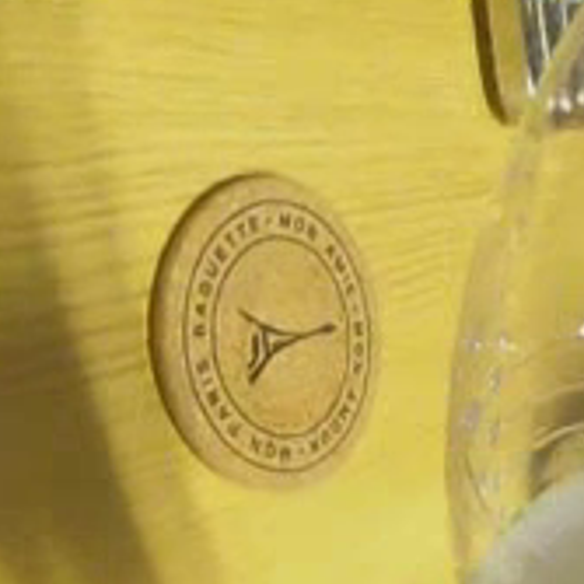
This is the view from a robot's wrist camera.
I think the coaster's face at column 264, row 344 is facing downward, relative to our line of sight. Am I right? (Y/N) N
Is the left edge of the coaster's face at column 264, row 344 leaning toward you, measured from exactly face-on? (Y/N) Y
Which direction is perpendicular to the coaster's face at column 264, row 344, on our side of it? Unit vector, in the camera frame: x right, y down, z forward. x=0.67, y=-0.22, z=-0.71
